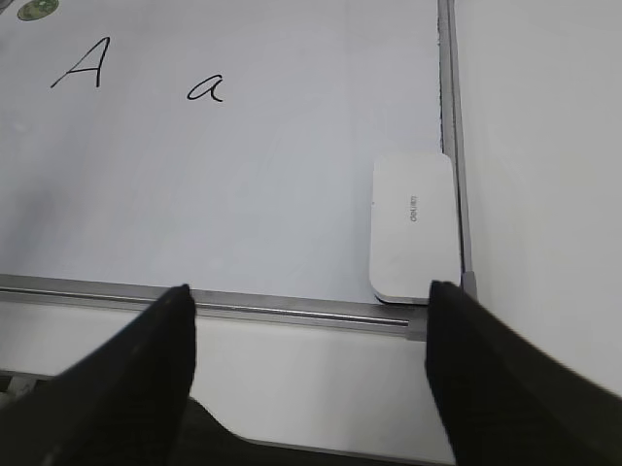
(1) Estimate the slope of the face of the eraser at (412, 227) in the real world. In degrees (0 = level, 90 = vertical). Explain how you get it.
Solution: Normal (right, down, forward): [-0.11, -0.56, -0.82]
Up: [-0.09, -0.53, -0.84]
Result: 2°
